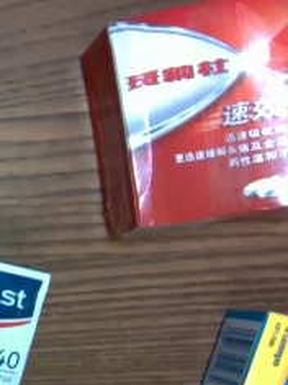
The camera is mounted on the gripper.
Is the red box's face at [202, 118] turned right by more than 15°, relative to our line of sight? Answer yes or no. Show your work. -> Normal (right, down, forward): [0.39, -0.14, -0.91]
Result: Yes.
